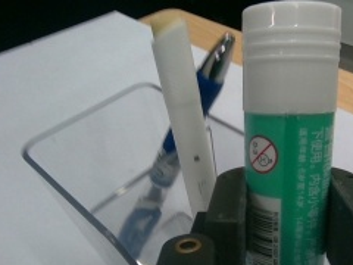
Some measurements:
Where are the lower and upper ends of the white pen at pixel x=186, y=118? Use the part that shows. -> x=205, y=211 and x=164, y=13
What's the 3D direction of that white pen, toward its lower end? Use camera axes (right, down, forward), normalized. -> [0.19, 0.92, 0.34]
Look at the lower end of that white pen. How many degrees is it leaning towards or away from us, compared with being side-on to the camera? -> Away from us by 20 deg
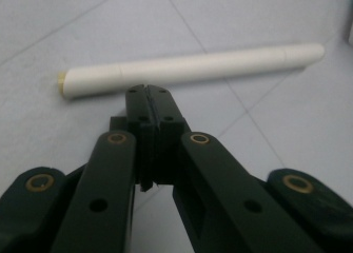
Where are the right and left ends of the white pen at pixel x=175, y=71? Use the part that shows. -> x=324, y=53 and x=58, y=85
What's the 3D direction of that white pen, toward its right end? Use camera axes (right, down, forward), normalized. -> [0.91, -0.16, 0.37]
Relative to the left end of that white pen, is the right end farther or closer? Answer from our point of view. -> Farther
